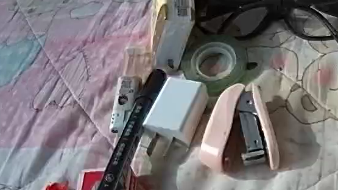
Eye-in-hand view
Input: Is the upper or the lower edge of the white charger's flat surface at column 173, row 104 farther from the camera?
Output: upper
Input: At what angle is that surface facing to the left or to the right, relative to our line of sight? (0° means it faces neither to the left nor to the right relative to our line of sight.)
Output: left by 18 degrees
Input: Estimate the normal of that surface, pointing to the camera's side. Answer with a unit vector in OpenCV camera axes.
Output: x=-0.25, y=-0.61, z=-0.75
